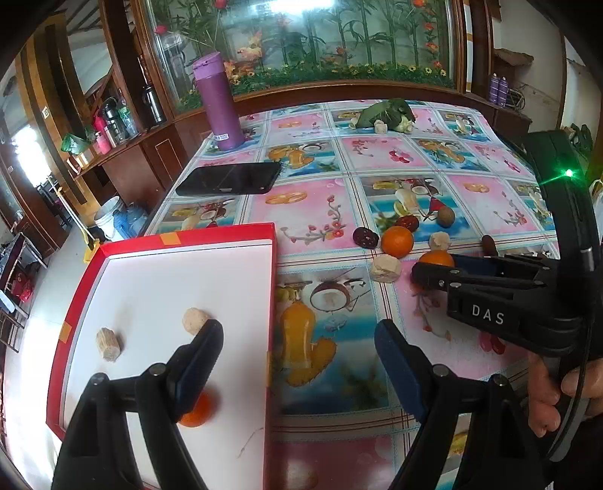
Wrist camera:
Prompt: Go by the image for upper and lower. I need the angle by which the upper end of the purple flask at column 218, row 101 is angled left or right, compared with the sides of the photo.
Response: left by 18°

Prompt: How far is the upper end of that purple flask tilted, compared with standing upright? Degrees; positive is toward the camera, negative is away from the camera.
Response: -1

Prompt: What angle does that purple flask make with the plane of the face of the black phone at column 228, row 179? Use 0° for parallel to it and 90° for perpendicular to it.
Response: 85°

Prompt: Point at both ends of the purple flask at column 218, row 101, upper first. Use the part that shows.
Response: column 203, row 55 and column 234, row 148

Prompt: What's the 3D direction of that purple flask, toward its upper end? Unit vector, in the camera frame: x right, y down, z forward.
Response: x=-0.16, y=-0.67, z=-0.73

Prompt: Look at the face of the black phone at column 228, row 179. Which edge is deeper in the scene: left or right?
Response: the left edge

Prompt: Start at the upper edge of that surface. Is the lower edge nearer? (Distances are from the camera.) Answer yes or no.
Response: yes

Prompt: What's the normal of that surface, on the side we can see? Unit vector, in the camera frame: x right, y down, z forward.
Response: x=-0.09, y=-0.64, z=-0.76

